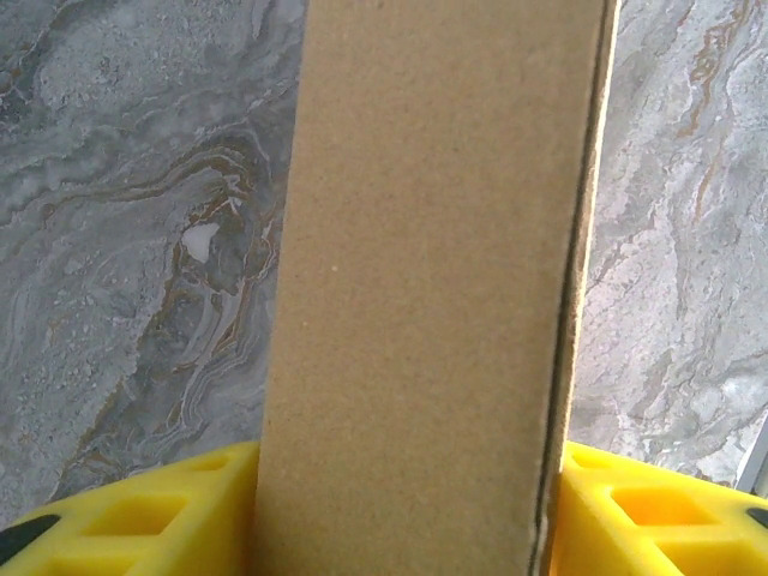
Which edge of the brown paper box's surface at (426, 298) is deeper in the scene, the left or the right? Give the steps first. Normal (right, down, forward): x=-0.32, y=0.00, z=-0.95
Result: left
